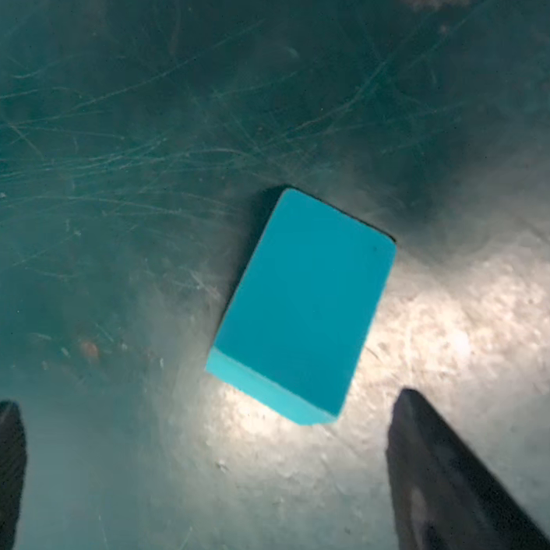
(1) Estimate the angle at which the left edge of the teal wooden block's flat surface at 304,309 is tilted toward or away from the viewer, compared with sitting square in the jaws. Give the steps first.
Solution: Normal (right, down, forward): x=0.16, y=-0.23, z=-0.96
Line between the fingertips: x=0.99, y=-0.02, z=0.16
Result: Toward by 1°
